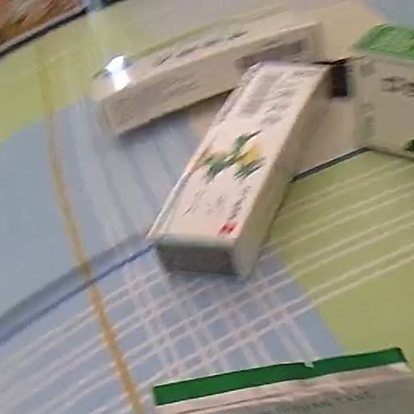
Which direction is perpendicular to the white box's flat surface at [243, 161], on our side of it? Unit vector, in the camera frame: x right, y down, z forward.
[-0.24, -0.70, -0.67]
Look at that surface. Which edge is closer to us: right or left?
Right.
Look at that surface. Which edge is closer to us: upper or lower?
Lower.
